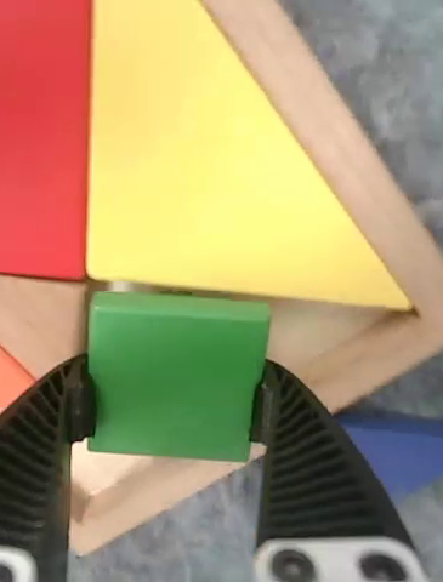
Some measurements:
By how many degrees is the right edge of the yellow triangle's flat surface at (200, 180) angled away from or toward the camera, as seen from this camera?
away by 3°
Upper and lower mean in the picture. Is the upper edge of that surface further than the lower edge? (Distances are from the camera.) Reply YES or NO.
NO
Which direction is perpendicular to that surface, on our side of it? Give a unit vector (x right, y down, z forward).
[0.09, 0.44, -0.89]
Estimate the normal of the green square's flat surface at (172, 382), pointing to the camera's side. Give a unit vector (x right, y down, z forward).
[0.06, 0.38, -0.92]
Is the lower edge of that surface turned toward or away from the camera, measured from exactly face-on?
away
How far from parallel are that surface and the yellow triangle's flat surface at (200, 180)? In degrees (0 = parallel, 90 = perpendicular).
4°
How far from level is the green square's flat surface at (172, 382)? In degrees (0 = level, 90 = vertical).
5°
